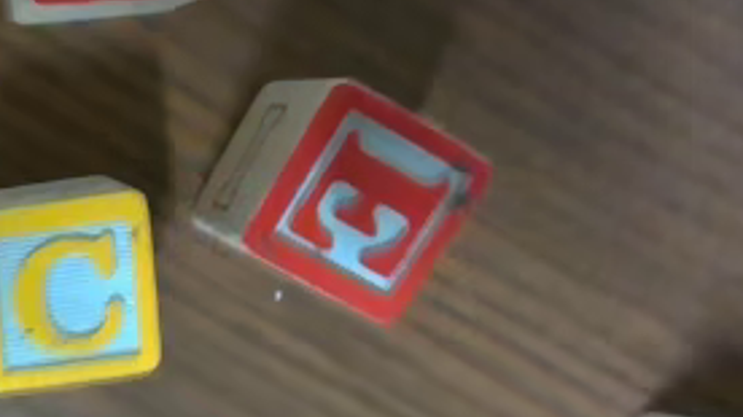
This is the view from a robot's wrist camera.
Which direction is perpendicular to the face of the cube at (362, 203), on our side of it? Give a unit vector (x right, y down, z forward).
x=0.43, y=0.11, z=-0.90
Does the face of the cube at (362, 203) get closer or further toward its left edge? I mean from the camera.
Closer.
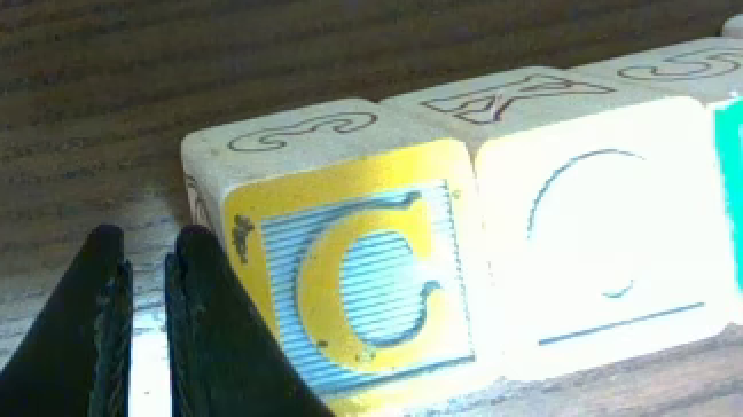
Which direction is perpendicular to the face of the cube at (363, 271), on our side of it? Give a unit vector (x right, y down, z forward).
x=0.37, y=0.29, z=-0.88
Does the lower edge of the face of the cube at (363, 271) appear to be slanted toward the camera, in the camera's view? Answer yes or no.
No.
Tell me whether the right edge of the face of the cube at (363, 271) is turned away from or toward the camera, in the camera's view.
Away.
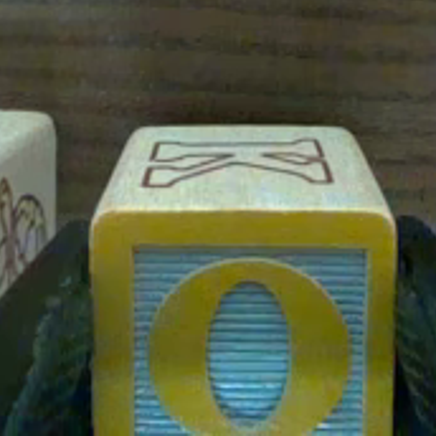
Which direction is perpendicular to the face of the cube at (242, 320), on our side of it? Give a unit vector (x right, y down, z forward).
x=-0.01, y=0.28, z=-0.96
